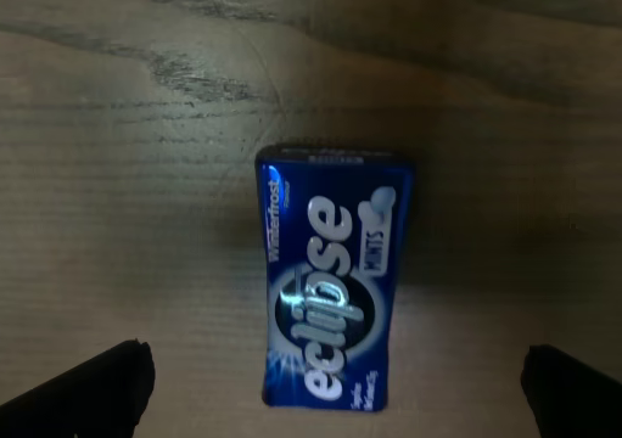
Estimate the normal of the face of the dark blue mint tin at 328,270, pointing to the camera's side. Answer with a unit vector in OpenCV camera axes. (-0.08, 0.31, -0.95)
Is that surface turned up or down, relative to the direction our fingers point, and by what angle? 10° up
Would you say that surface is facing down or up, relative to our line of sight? down
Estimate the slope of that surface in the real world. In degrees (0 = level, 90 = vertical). 1°
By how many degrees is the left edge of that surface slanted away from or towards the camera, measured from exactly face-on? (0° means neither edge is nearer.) 3° away
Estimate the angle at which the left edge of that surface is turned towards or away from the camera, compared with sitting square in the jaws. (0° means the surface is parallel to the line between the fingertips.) 0°
